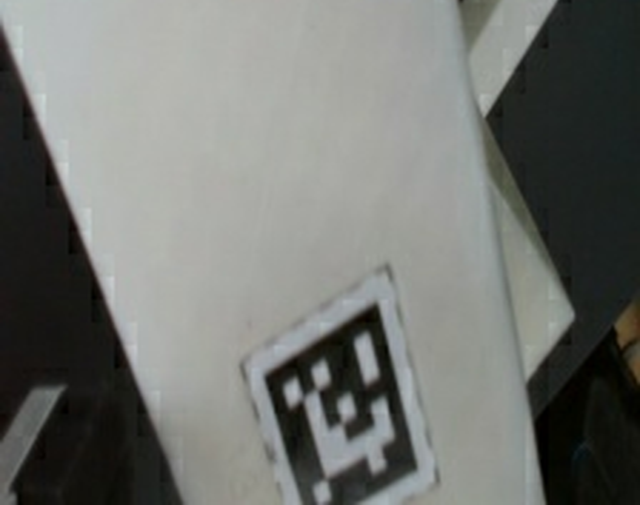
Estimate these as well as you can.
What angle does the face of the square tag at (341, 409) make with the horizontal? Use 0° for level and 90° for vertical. 9 degrees
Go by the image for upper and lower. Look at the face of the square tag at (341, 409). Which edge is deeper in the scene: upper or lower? lower
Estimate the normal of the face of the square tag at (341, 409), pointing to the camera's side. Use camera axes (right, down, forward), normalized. (0.00, 0.42, -0.91)
